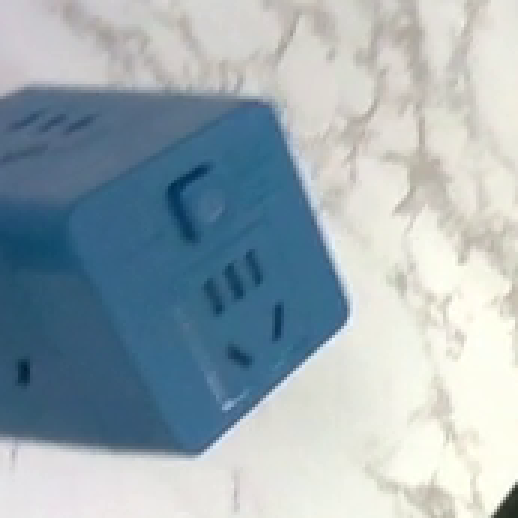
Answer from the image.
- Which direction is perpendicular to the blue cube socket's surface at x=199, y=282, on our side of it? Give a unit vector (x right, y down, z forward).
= x=0.75, y=0.05, z=-0.66
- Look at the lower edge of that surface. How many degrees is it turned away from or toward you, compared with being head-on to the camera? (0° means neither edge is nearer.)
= 5° away
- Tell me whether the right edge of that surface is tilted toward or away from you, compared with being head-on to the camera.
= Away
